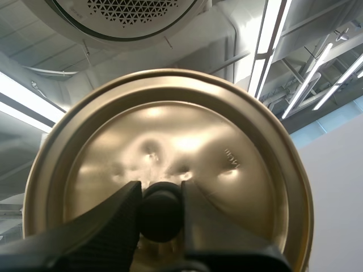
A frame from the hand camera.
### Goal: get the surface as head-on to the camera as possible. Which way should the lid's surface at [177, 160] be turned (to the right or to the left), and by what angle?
Turn it right by 6°.

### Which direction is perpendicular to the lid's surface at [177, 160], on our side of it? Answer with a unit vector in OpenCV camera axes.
x=-0.09, y=-0.10, z=-0.99

